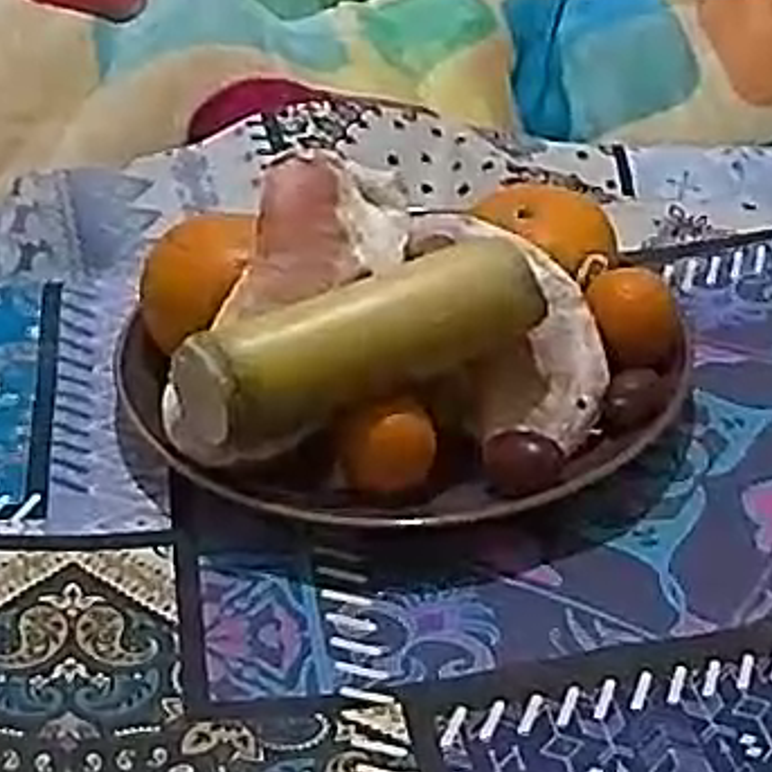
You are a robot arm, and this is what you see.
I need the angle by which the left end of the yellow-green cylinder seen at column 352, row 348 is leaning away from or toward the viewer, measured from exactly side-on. toward by 16 degrees
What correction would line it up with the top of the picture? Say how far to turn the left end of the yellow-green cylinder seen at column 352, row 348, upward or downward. turn it up by 22 degrees
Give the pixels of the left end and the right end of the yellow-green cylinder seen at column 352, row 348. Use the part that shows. column 166, row 419 and column 534, row 269
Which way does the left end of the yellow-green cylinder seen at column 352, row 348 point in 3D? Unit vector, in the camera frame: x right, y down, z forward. (-0.88, 0.39, -0.28)
